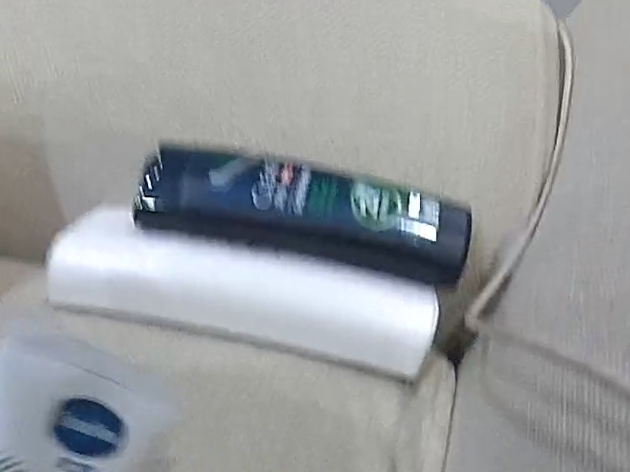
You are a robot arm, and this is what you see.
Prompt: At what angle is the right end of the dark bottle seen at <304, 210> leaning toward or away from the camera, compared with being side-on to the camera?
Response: 4 degrees toward

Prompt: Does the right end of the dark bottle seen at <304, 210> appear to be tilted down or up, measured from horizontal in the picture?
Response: Down

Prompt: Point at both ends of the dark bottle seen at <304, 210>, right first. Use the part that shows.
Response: <466, 255> and <138, 181>

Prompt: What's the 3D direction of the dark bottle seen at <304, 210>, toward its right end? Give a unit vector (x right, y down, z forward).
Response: (0.97, 0.23, -0.04)

